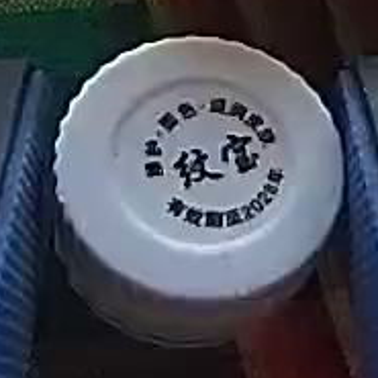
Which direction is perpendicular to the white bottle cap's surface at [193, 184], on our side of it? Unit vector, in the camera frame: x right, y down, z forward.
(0.08, -0.32, -0.94)
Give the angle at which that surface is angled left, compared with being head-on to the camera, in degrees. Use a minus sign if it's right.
-5
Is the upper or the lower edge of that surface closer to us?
lower
